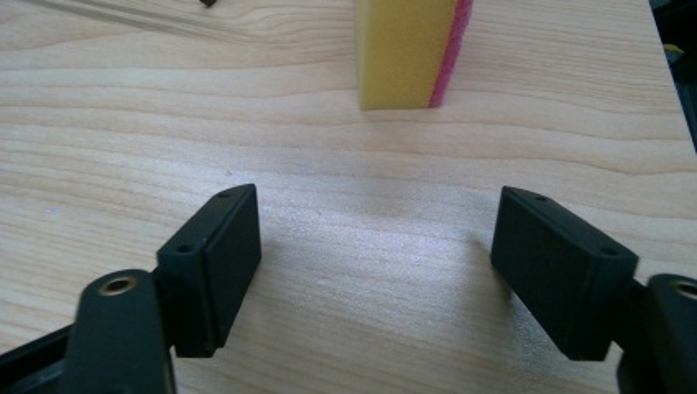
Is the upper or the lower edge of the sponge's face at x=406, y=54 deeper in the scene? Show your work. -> Normal (right, down, forward): (0.02, 0.90, -0.43)
Result: the lower edge
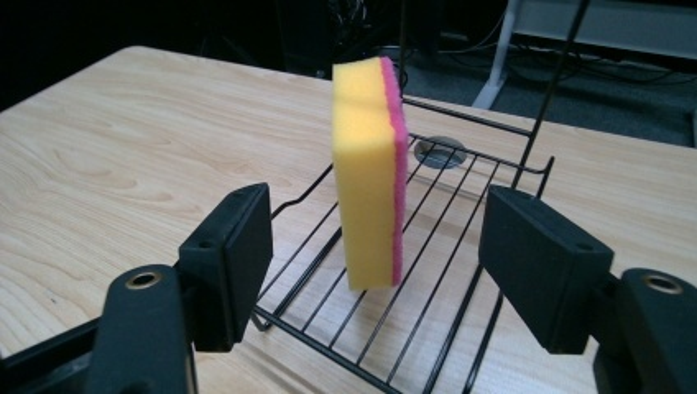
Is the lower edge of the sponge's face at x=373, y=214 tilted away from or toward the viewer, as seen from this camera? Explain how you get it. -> Normal (right, down, forward): (0.02, 0.71, -0.71)
Result: away from the viewer
